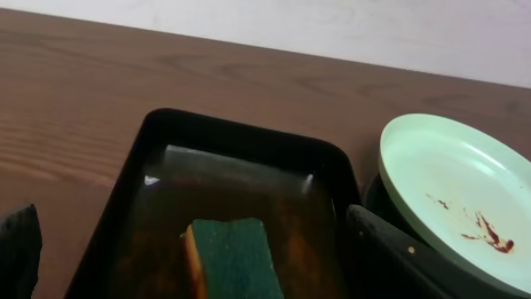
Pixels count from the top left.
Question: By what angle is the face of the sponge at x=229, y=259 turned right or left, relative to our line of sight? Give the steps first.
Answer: Normal (right, down, forward): (0.22, -0.76, -0.61)
Result: right by 12 deg

